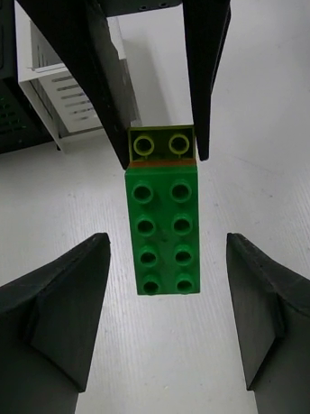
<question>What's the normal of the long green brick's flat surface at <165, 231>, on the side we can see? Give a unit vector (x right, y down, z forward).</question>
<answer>x=-0.08, y=0.37, z=-0.93</answer>
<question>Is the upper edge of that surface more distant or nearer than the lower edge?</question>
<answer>Nearer.</answer>
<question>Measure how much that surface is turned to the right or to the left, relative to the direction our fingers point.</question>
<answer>To the left by 1 degree.</answer>
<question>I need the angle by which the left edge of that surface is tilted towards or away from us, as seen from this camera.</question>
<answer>Away from us by 4 degrees.</answer>
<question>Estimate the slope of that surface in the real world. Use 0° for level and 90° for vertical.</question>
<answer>46 degrees.</answer>
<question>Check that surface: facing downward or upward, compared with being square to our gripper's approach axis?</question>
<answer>Upward.</answer>
